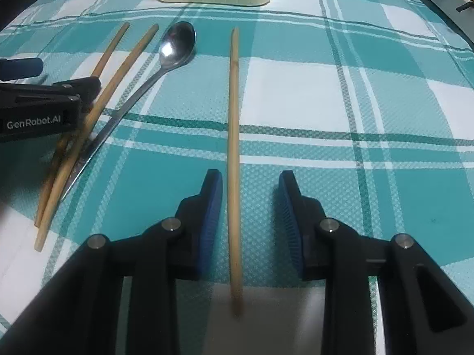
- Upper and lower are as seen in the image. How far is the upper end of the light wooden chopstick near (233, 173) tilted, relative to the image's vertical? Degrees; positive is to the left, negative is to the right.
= 0
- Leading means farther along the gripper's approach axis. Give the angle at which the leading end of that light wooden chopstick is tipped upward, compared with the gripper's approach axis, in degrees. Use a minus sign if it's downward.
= 32
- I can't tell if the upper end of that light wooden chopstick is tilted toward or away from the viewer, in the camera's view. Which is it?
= away from the viewer
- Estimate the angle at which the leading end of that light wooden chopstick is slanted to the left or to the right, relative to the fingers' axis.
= to the left by 3 degrees
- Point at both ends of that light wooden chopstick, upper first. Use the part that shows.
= (234, 27) and (236, 316)
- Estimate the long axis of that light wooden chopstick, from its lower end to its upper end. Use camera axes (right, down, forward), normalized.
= x=-0.01, y=-0.89, z=0.46
